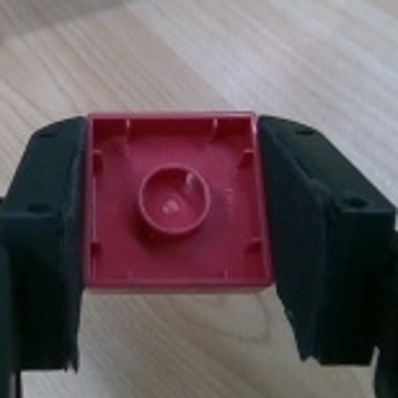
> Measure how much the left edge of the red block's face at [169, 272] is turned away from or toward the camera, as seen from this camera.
3 degrees toward the camera
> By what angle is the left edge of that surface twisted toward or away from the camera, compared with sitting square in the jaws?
1 degree away from the camera
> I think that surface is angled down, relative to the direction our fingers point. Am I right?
No
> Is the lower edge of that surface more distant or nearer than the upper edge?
Nearer
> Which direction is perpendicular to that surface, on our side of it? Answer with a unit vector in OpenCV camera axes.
x=0.11, y=-0.28, z=-0.96
